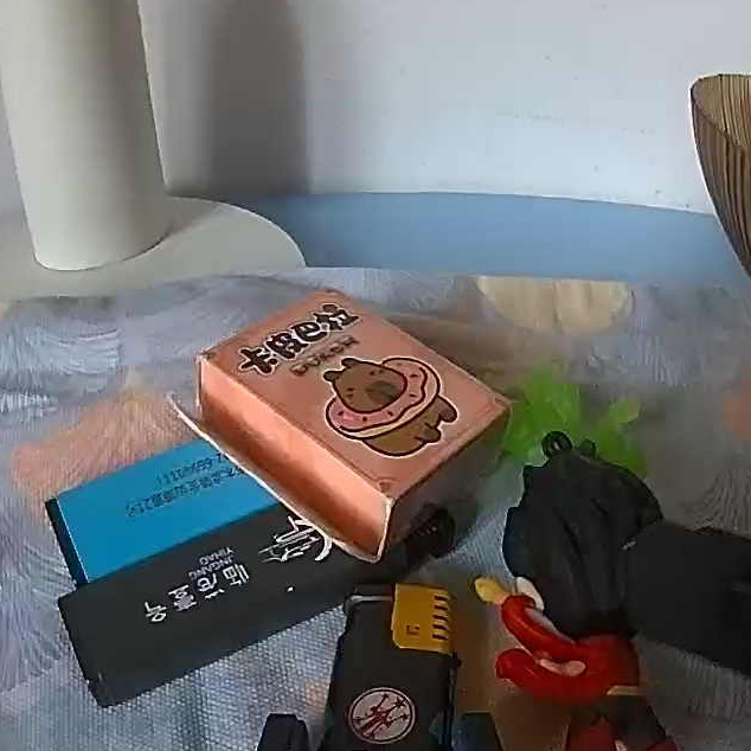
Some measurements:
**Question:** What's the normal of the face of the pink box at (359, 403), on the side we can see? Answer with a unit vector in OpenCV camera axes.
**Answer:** (0.09, -0.75, -0.66)

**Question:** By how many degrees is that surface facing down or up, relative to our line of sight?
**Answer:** 46 degrees up.

